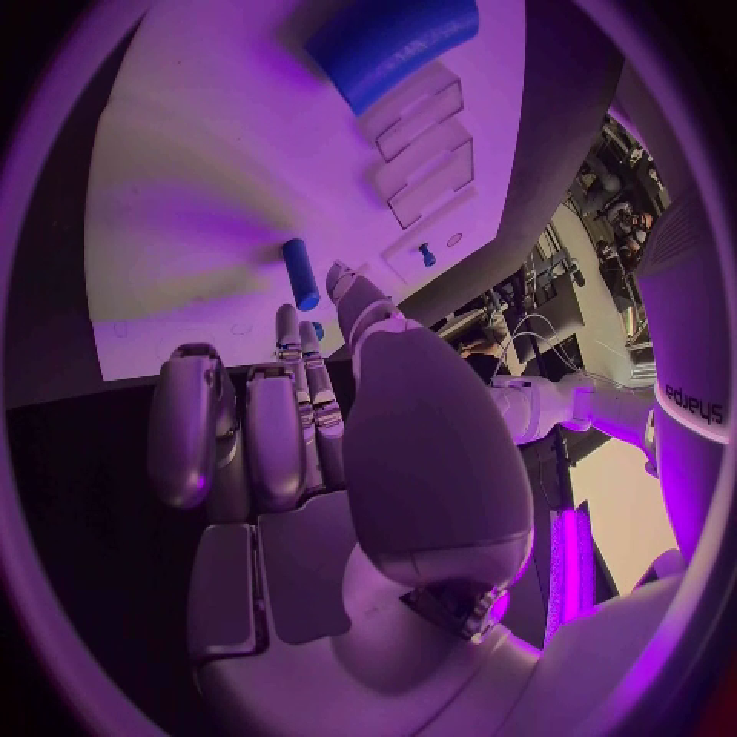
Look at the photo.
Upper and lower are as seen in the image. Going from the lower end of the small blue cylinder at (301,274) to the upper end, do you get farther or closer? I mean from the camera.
Farther
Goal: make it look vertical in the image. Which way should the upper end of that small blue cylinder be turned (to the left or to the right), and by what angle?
Turn it to the right by 17 deg
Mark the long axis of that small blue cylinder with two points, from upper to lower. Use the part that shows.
(290,240) and (311,308)
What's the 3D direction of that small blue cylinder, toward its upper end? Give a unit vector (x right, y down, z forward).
(-0.41, -0.88, 0.23)
